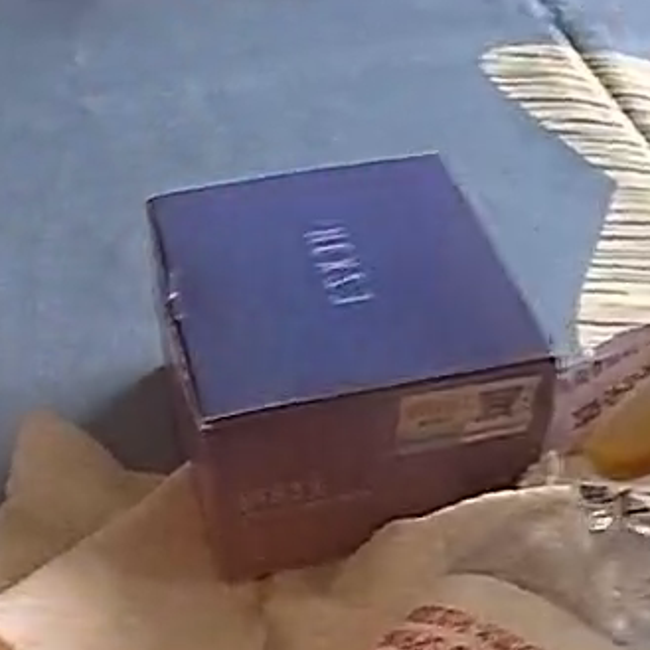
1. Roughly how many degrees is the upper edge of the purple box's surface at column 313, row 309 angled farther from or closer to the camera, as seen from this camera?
farther by 47 degrees
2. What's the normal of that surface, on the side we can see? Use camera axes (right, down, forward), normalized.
x=0.01, y=-0.73, z=-0.69
